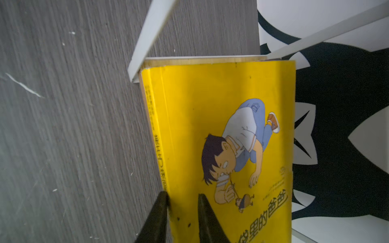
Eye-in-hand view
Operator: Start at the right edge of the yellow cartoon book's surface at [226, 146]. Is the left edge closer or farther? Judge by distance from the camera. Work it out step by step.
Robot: Normal (right, down, forward): [0.51, 0.07, -0.86]
Result: closer
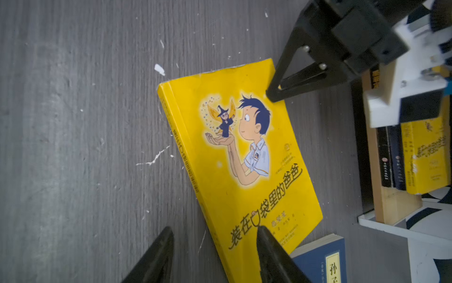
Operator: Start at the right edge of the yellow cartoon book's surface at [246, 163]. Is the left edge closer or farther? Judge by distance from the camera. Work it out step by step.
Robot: Normal (right, down, forward): [0.49, -0.11, -0.86]
Result: closer
